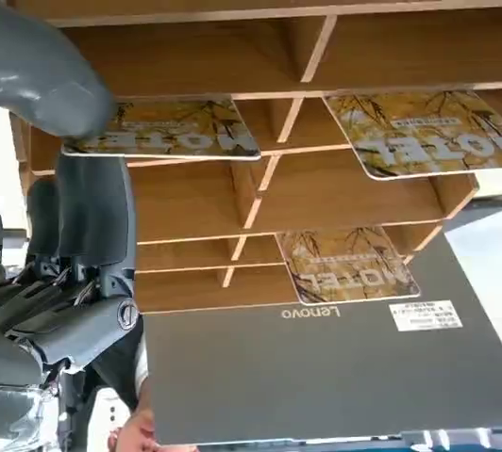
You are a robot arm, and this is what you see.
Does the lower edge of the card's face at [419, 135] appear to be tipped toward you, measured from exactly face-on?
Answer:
Yes.
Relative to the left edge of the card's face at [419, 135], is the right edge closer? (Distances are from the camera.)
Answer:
No.
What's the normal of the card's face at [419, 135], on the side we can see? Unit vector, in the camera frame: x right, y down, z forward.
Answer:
(0.24, -0.57, -0.78)
